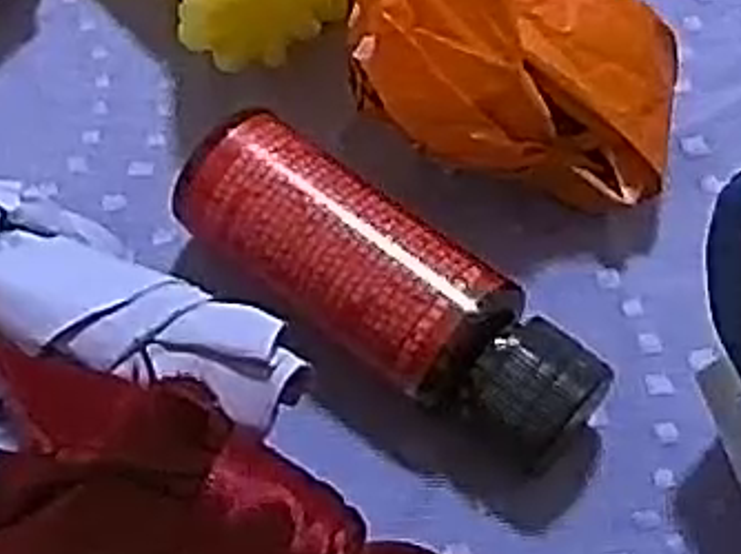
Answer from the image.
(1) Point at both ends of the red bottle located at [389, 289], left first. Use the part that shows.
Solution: [201, 145] and [580, 428]
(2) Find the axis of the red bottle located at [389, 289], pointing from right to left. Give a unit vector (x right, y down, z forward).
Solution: x=-0.76, y=-0.59, z=0.28
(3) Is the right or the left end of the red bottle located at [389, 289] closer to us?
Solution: Right.
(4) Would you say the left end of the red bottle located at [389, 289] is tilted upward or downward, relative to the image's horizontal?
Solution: Up.
